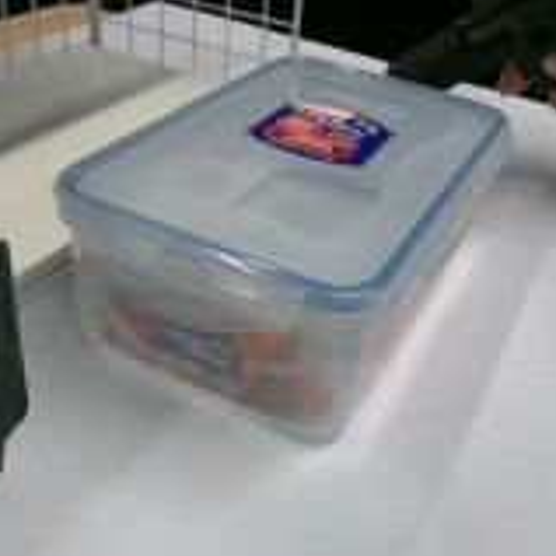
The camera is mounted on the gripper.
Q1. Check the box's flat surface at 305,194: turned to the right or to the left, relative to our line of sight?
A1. Right.

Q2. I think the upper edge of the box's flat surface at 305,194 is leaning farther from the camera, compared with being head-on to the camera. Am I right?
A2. Yes.

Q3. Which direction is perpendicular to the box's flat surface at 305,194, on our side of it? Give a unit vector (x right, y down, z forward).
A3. [0.08, -0.81, -0.58]

